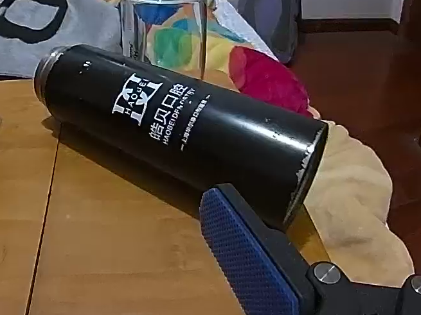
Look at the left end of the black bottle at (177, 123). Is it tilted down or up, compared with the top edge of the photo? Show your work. Ends: left (37, 68); right (315, 177)
Result: Up.
